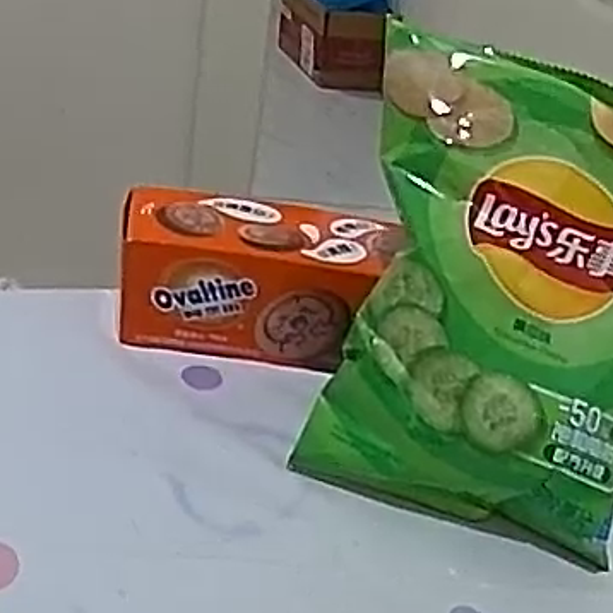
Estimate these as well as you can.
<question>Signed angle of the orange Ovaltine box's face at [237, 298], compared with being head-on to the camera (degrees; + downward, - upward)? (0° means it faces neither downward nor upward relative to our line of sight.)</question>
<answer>33</answer>
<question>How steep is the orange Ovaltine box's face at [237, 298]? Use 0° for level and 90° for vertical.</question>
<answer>89°.</answer>
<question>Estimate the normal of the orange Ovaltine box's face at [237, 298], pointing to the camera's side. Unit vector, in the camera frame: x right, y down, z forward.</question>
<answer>x=0.03, y=0.55, z=-0.83</answer>
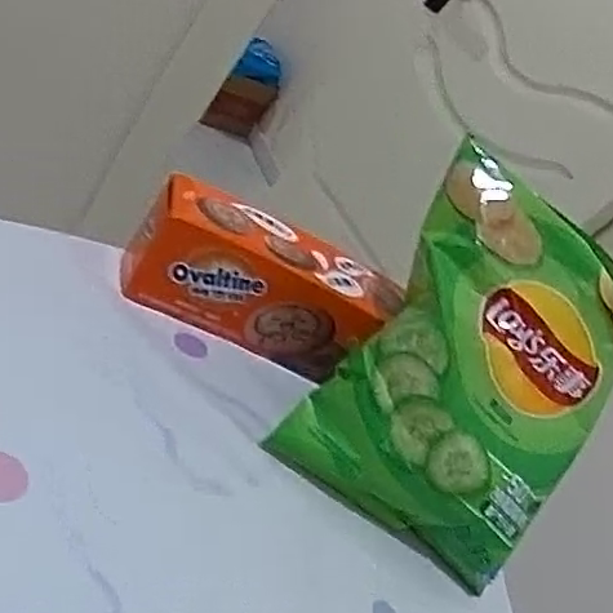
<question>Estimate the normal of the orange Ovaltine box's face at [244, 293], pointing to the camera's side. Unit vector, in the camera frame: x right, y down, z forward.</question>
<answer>x=0.03, y=0.58, z=-0.81</answer>
